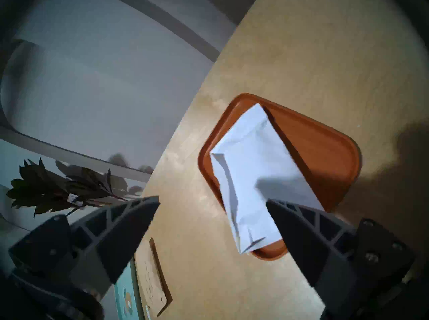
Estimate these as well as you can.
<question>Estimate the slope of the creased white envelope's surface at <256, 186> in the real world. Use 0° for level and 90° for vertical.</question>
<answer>6°</answer>
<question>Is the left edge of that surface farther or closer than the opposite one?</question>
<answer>Farther</answer>
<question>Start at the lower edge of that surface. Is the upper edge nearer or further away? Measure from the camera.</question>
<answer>Further away</answer>
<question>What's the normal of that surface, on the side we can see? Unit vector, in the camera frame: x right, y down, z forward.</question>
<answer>(-0.67, -0.28, -0.69)</answer>
